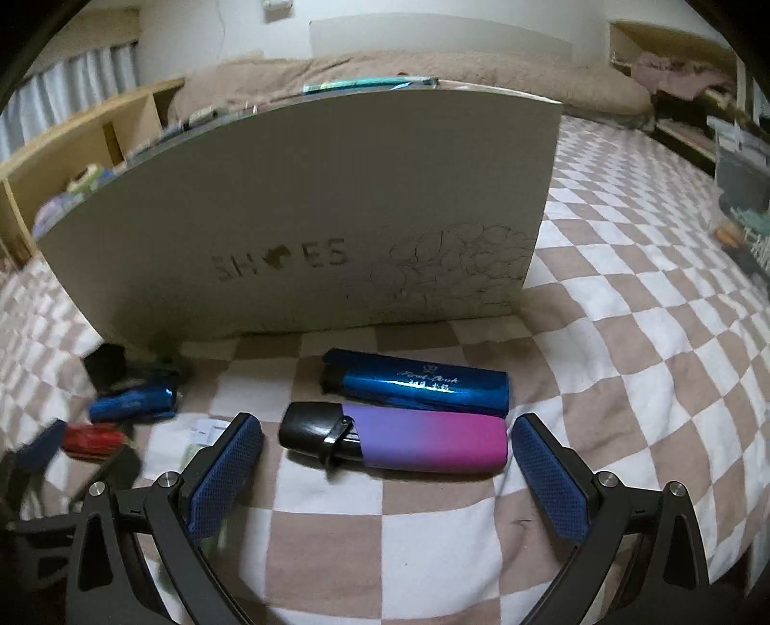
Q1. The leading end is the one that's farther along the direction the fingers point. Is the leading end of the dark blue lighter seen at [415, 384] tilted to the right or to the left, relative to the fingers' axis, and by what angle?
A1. 75 degrees left

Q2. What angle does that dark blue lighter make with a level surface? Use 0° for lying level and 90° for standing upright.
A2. 1 degree

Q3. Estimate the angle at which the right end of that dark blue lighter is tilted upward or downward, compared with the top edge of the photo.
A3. 8 degrees down

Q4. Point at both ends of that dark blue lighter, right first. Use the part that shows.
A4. [510, 396] and [321, 369]

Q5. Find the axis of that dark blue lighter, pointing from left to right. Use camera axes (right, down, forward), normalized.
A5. x=0.96, y=0.10, z=-0.25

